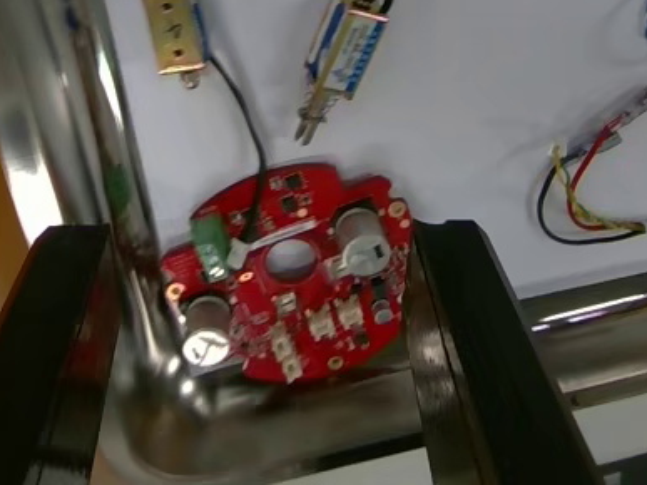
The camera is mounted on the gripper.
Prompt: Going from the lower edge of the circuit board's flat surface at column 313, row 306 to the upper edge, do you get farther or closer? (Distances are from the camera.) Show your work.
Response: Normal (right, down, forward): (0.13, 0.62, -0.78)
Result: closer

